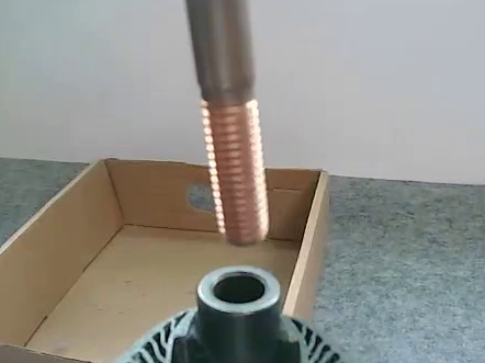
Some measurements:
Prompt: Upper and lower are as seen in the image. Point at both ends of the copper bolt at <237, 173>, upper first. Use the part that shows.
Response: <228, 99> and <246, 245>

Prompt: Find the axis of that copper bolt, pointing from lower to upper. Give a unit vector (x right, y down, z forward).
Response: [-0.08, -0.79, -0.61]

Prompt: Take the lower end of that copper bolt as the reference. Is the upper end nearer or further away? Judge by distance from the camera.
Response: nearer

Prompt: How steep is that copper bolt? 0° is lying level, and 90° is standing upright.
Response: 84 degrees

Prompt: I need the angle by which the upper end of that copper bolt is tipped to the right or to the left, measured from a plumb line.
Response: right by 1 degree

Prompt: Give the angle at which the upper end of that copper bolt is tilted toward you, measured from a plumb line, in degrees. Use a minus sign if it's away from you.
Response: 6

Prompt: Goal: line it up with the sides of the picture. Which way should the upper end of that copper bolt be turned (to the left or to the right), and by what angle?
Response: turn it right by 7 degrees

